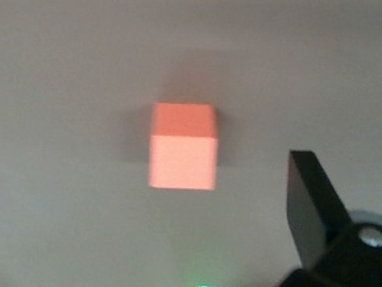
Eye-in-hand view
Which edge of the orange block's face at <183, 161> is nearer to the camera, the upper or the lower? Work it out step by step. Normal (right, down, forward): [0.05, 0.59, -0.81]
Result: the upper edge
